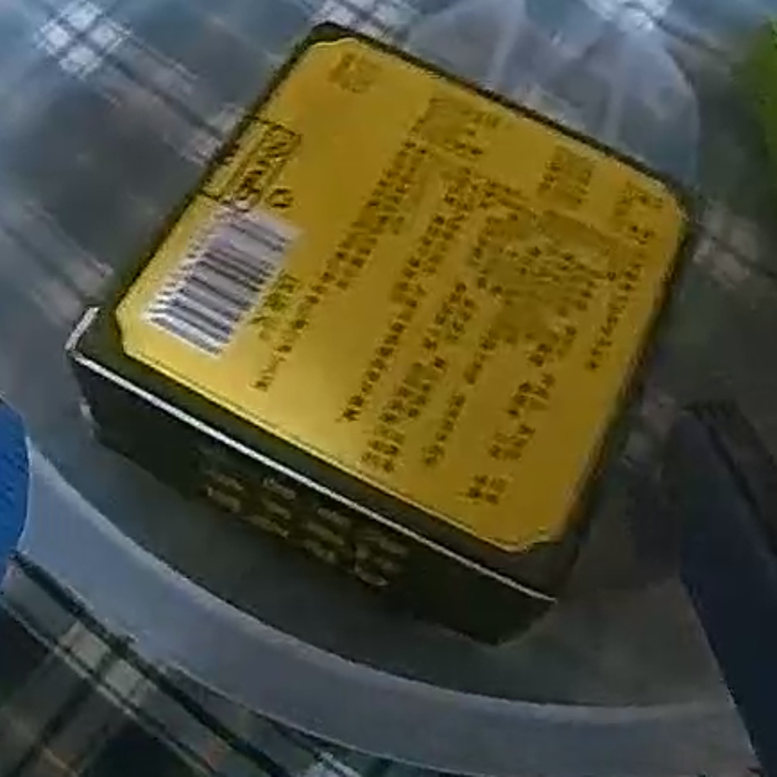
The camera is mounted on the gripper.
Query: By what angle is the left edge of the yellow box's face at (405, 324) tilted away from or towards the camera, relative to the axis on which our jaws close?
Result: 4 degrees towards the camera.
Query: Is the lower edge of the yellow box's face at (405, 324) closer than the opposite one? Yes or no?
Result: Yes.
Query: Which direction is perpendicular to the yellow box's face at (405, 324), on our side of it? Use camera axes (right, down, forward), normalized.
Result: [0.12, -0.36, -0.93]
